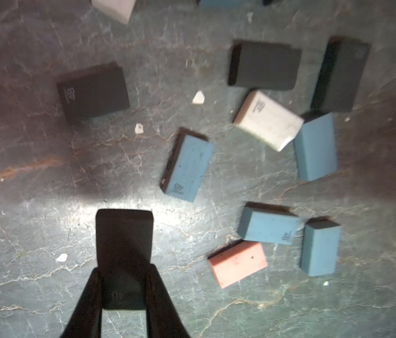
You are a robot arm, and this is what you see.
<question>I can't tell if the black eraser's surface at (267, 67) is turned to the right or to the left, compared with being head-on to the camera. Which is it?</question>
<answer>To the right</answer>
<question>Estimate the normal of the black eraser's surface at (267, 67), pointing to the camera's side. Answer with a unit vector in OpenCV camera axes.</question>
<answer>(0.43, 0.22, -0.87)</answer>
